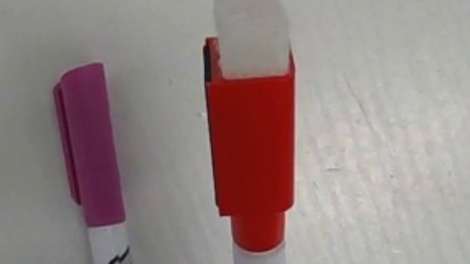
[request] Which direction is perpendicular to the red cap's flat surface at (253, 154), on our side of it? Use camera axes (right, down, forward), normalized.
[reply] [0.00, 0.50, -0.86]
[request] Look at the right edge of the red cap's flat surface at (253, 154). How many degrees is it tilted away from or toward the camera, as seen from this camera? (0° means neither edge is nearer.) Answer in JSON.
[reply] {"direction": "away", "degrees": 2}
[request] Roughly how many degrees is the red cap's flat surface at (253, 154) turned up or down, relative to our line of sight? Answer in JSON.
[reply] {"direction": "down", "degrees": 32}
